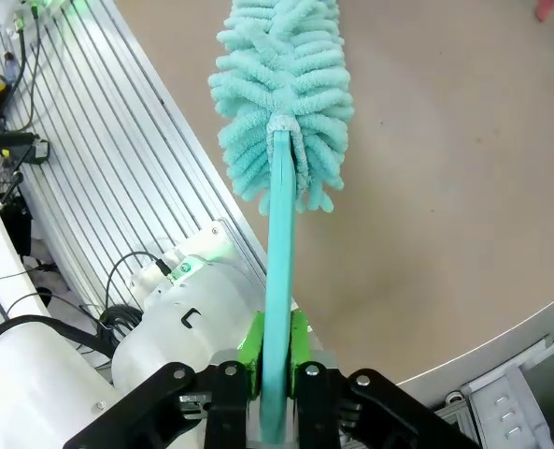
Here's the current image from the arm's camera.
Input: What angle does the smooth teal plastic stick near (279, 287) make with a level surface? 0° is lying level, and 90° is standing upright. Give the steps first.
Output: Ends: upper (284, 131); lower (269, 443)
Axis, lower to upper (right, down, forward): (0.04, -0.98, 0.19)
Up: (-0.23, 0.23, -0.95)
Result: 24°
